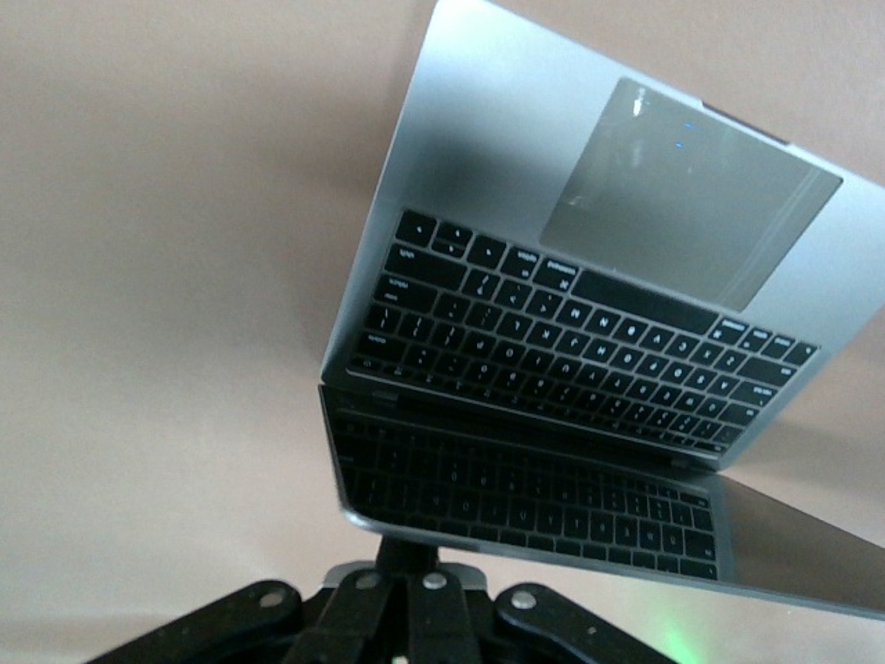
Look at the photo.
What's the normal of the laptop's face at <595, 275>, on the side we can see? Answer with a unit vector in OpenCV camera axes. [0.09, 0.56, -0.82]
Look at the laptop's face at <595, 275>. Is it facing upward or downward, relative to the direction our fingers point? downward
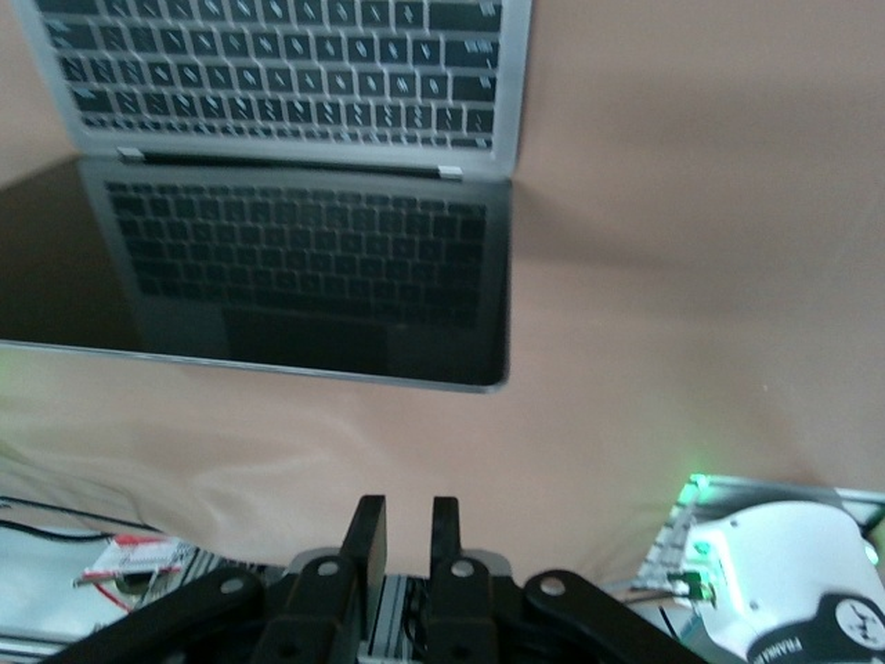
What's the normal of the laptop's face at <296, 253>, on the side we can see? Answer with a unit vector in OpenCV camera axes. [0.02, -0.79, -0.61]
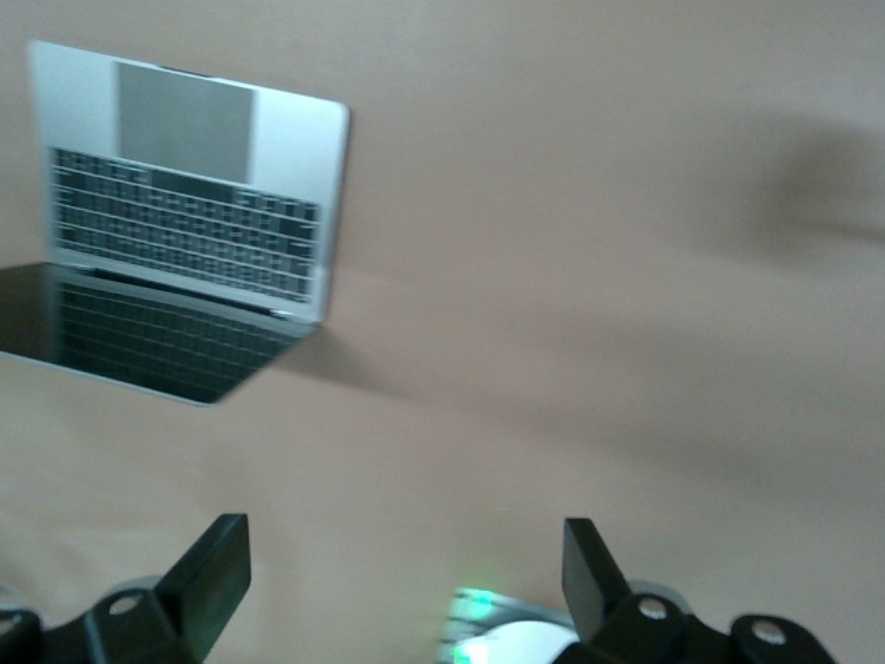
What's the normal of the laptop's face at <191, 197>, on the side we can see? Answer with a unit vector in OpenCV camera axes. [-0.14, 0.31, -0.94]
